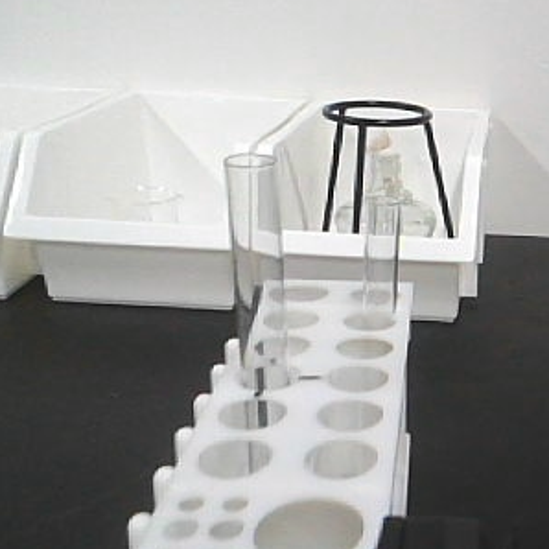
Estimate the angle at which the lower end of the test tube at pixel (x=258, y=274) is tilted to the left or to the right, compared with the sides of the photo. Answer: to the right by 5°
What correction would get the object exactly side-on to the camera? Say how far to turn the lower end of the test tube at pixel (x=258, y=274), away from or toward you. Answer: turn it toward me by 21°
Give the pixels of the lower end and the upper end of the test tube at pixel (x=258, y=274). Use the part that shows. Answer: (x=267, y=392) and (x=248, y=153)
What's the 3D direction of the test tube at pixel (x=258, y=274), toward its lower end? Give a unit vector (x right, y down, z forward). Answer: (0.06, 0.93, 0.36)
